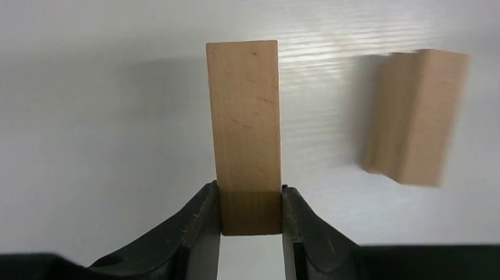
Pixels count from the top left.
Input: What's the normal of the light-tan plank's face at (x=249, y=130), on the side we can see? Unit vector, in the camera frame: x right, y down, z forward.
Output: [-0.02, 0.22, -0.97]
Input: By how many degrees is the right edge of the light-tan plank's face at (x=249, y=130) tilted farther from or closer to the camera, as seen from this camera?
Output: 2 degrees closer
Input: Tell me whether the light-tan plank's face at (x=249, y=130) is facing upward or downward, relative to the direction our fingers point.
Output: up
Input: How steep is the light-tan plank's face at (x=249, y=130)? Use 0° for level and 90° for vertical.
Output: 3 degrees
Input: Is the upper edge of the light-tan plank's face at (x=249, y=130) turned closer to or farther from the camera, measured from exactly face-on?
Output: closer
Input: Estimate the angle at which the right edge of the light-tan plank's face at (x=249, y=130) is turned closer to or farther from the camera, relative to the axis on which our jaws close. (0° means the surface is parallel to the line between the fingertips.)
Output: 1 degree farther
